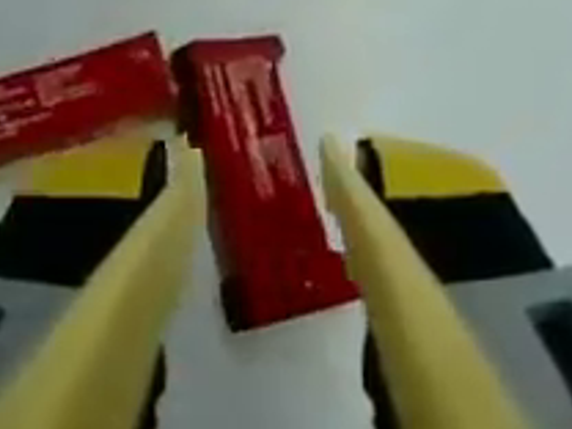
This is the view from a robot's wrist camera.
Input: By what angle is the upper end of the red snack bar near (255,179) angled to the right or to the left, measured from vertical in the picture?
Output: 14 deg left
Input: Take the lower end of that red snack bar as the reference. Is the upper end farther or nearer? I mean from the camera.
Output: farther
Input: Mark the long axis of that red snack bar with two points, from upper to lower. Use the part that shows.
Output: (220,36) and (292,319)
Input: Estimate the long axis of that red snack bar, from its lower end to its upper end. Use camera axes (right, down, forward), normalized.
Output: x=-0.25, y=-0.96, z=0.14
